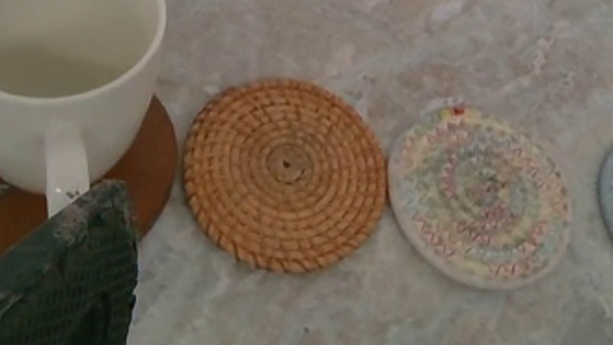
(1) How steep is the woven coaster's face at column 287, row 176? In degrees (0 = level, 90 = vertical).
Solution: 1 deg
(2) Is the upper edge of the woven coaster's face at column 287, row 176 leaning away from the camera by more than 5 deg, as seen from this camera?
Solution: yes
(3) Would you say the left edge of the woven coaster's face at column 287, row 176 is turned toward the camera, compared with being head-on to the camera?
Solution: yes
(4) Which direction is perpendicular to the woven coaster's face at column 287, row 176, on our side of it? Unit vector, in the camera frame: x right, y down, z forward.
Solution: [0.23, -0.45, -0.86]
